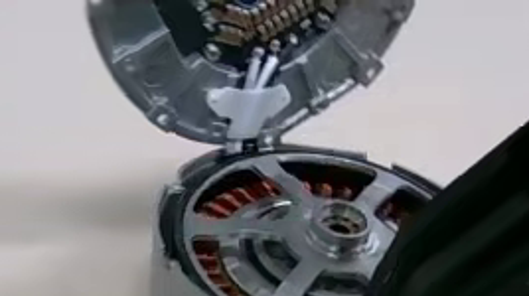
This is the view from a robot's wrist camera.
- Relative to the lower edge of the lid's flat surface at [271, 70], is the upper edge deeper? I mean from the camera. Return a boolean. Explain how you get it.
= Normal (right, down, forward): x=0.17, y=0.53, z=-0.83
Result: false
